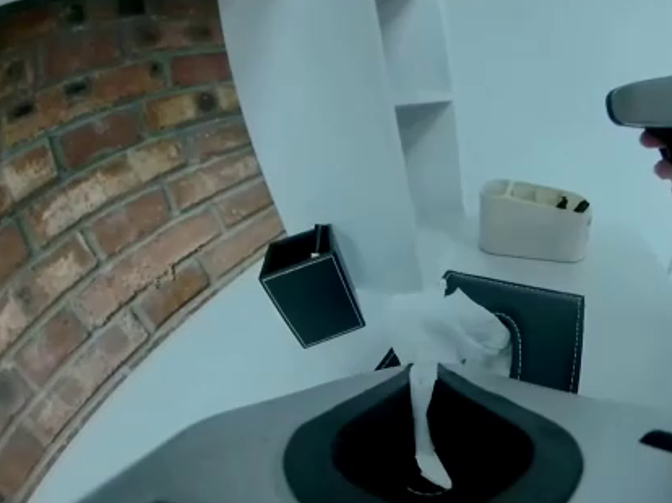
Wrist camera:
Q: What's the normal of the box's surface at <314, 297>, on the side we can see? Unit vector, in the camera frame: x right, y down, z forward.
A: (0.09, 0.40, -0.91)
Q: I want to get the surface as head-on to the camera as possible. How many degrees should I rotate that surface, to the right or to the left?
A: Turn it 2 deg to the left.
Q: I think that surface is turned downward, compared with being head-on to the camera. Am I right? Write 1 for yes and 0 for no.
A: 1
